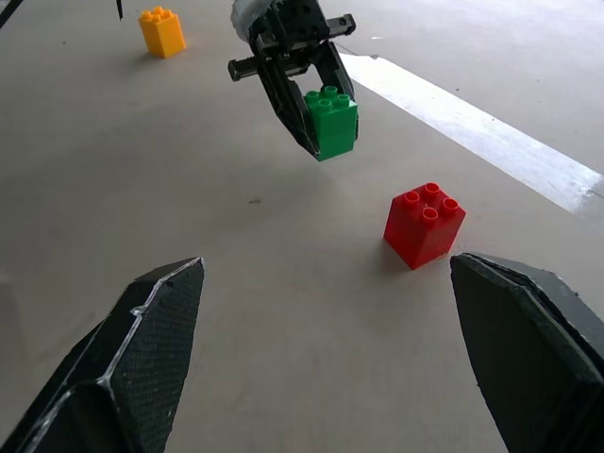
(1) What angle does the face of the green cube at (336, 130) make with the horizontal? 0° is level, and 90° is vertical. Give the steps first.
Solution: Normal (right, down, forward): (0.42, 0.60, -0.68)
Up: (-0.01, -0.66, -0.75)
Result: 84 degrees
